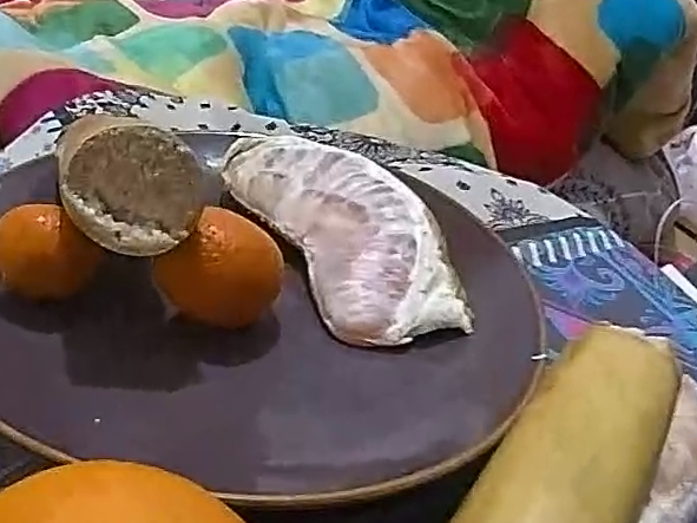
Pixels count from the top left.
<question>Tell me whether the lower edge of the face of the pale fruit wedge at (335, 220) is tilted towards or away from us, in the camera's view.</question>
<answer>towards</answer>
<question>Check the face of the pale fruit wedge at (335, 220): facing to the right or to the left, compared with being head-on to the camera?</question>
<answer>left</answer>
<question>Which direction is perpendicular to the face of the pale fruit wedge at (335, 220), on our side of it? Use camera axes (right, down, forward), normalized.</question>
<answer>x=-0.15, y=-0.66, z=-0.73</answer>
